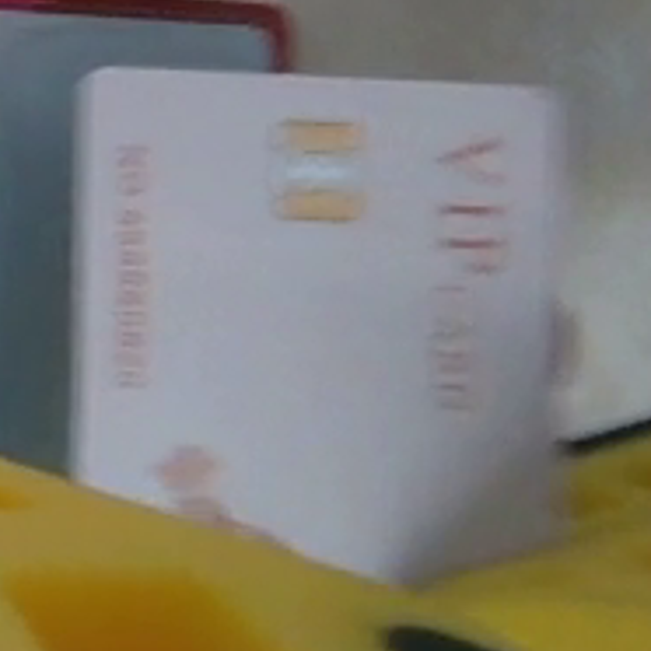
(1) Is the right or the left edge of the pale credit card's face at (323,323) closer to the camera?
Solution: left
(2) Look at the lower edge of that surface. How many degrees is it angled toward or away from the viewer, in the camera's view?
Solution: away by 11 degrees
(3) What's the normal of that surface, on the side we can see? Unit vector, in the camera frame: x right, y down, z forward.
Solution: [0.54, 0.16, -0.82]
